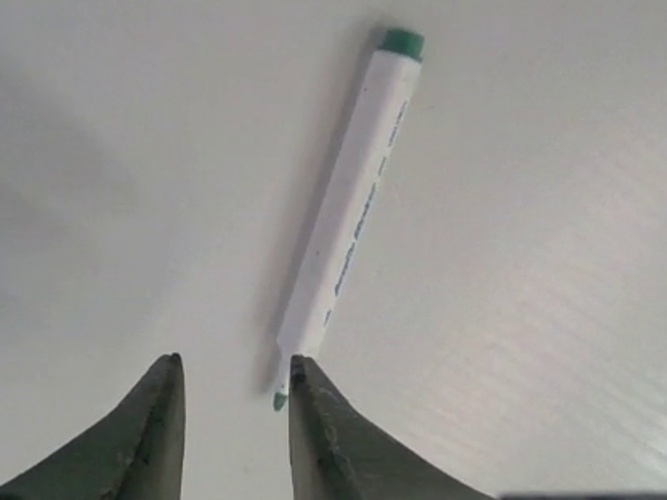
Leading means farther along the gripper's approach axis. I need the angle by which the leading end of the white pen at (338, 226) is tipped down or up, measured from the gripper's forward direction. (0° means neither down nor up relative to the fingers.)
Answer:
up by 57°
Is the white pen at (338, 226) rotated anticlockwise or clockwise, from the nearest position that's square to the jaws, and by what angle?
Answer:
clockwise by 20°
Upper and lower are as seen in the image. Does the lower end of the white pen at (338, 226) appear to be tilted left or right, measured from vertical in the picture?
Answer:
left
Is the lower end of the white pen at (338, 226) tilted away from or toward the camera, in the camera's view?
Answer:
away from the camera
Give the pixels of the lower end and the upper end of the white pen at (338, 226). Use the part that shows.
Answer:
(274, 409) and (407, 30)
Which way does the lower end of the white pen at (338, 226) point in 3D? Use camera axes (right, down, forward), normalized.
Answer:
x=-0.32, y=0.93, z=0.20
